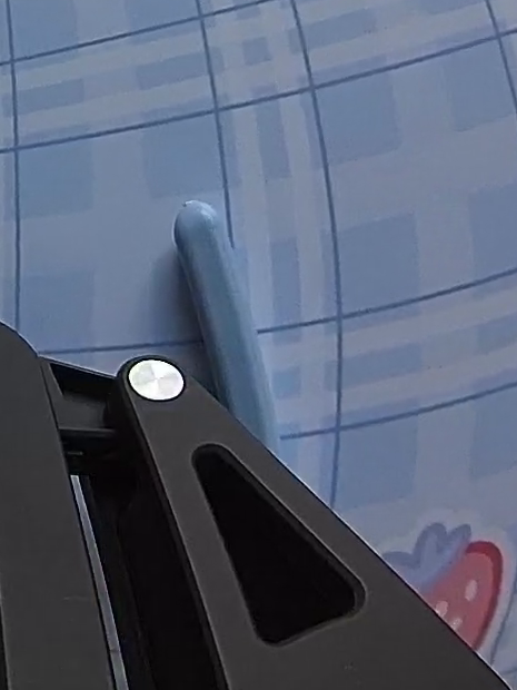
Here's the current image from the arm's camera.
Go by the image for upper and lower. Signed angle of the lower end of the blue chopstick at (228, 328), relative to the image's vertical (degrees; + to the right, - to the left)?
17
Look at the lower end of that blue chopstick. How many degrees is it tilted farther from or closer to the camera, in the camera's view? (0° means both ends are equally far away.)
1° farther from the camera
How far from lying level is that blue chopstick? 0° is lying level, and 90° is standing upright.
2°
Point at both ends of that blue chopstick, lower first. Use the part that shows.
(261, 454) and (185, 202)
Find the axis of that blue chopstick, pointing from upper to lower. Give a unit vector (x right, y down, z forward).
[0.35, 0.93, 0.05]
